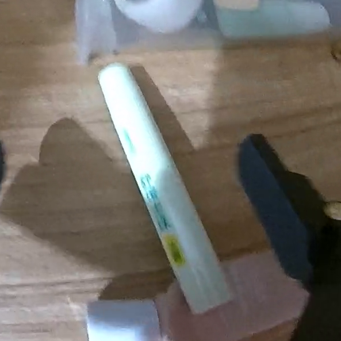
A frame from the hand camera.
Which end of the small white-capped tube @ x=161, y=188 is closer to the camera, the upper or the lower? lower
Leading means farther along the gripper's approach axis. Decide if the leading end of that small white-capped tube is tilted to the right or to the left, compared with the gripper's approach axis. left
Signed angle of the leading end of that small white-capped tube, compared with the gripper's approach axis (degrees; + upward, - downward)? 34
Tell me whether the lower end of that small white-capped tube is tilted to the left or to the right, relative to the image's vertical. right
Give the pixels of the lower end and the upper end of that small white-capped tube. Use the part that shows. x=215, y=307 and x=108, y=65
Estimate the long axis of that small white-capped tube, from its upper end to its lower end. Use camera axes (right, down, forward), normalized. x=0.40, y=0.87, z=-0.28
